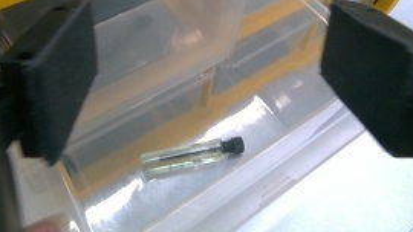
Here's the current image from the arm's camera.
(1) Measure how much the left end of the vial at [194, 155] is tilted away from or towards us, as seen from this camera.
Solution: towards by 6°
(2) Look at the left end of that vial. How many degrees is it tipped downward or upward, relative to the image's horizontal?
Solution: down by 13°
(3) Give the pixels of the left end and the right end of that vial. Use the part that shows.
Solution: [143, 167] and [244, 144]
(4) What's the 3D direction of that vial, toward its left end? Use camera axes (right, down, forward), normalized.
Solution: [-0.96, 0.21, -0.17]
